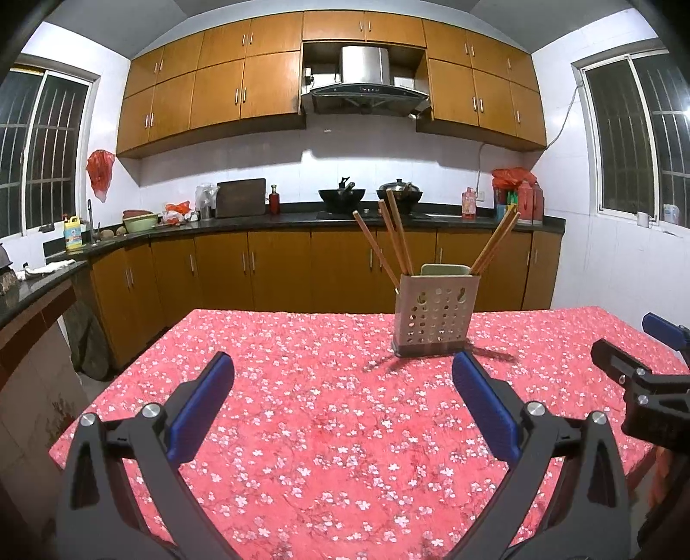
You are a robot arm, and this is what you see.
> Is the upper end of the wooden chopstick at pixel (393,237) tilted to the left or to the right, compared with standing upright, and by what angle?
20 degrees left
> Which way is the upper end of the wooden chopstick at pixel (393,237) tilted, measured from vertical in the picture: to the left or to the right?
left
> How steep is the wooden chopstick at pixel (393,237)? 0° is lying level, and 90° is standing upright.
65 degrees
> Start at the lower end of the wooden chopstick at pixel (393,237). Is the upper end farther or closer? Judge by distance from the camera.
closer
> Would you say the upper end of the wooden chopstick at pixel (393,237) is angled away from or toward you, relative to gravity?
toward
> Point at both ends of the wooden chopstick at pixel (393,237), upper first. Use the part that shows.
(380,199) and (405,275)
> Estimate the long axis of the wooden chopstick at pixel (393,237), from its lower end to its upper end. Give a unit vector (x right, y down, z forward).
x=-0.37, y=-0.81, z=-0.46
